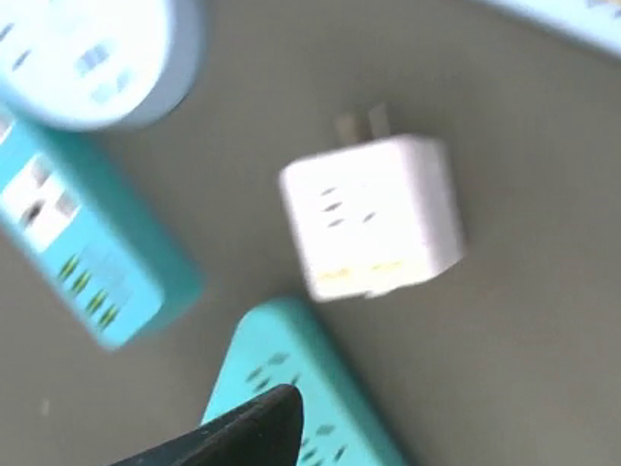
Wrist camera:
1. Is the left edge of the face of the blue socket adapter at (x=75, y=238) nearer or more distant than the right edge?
More distant.
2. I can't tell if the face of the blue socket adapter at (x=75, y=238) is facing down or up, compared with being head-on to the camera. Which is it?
Down.
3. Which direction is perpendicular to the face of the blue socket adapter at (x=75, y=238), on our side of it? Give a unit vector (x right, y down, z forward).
[-0.44, 0.11, -0.89]
